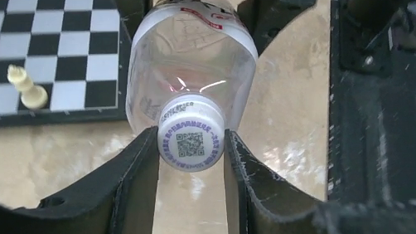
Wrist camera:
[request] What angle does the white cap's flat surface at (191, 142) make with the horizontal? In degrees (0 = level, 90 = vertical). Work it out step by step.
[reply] Normal (right, down, forward): x=0.04, y=0.48, z=-0.88
Up: x=0.08, y=-0.40, z=-0.91
Result: 52°
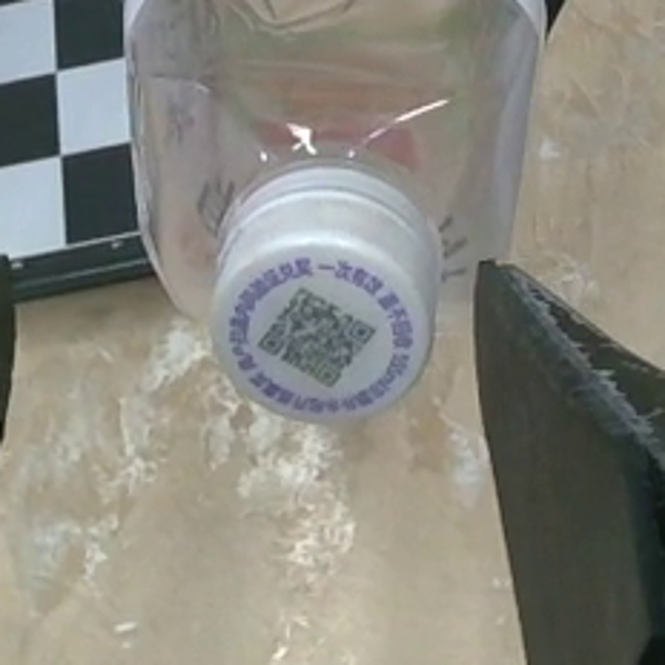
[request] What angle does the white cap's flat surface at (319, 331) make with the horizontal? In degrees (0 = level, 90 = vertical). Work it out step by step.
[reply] Normal (right, down, forward): x=-0.09, y=0.58, z=-0.81
Up: x=-0.13, y=-0.31, z=-0.94
Result: 54°
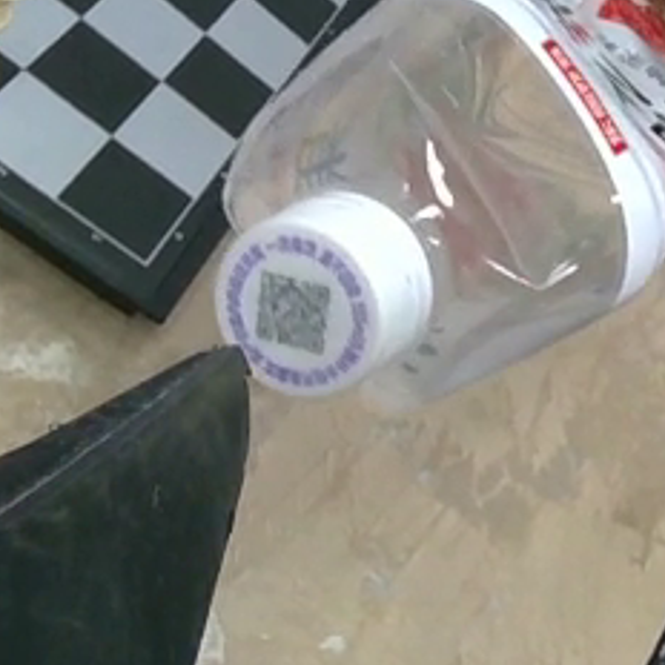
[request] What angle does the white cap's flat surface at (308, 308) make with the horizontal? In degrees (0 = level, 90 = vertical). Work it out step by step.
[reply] Normal (right, down, forward): x=-0.42, y=0.27, z=-0.86
Up: x=0.51, y=-0.42, z=-0.75
Result: 72°
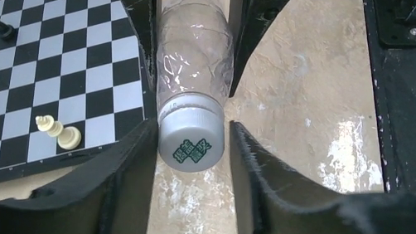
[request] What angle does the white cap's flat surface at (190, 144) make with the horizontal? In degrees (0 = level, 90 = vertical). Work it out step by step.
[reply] Normal (right, down, forward): x=0.05, y=0.59, z=-0.81
Up: x=-0.17, y=-0.38, z=-0.91
Result: 60°
